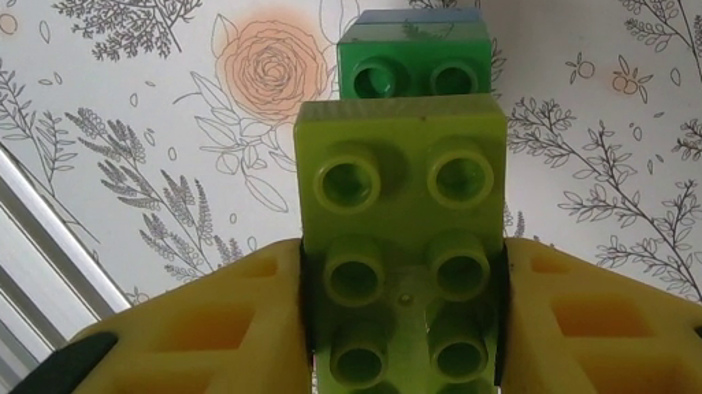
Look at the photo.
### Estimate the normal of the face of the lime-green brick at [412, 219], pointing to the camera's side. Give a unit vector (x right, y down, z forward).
x=-0.05, y=0.45, z=-0.89

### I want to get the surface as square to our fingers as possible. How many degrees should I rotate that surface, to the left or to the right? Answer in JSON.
{"turn": "left", "degrees": 2}

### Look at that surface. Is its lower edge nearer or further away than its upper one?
further away

